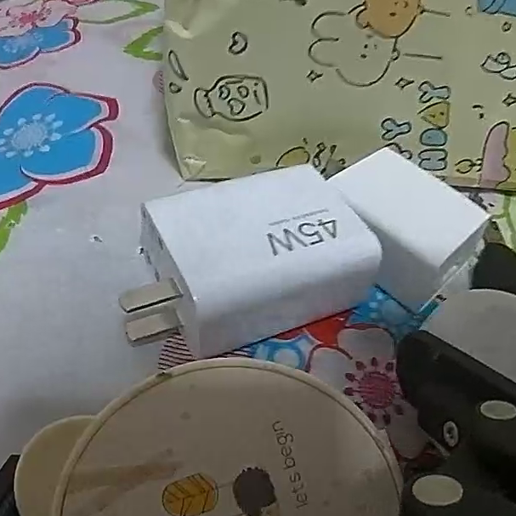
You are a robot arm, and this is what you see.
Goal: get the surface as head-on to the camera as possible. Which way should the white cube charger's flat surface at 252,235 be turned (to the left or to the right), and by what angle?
turn it 7° left
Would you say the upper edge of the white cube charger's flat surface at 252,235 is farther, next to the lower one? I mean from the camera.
yep
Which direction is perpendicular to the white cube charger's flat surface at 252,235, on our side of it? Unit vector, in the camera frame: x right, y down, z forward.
[0.09, -0.68, -0.72]
